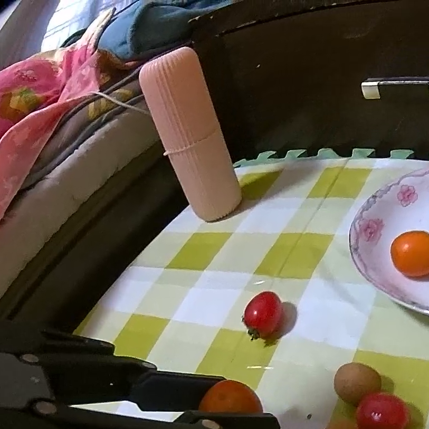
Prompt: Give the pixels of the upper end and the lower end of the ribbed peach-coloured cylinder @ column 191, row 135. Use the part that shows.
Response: column 165, row 53 and column 222, row 217

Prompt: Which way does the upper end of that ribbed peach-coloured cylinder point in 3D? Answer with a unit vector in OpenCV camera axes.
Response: x=-0.36, y=-0.81, z=-0.45

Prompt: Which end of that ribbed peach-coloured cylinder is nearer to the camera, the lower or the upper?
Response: upper

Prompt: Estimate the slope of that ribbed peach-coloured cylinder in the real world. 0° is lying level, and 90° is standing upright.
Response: 85°

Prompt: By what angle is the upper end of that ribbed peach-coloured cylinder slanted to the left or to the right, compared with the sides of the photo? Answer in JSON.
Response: {"direction": "left", "degrees": 19}

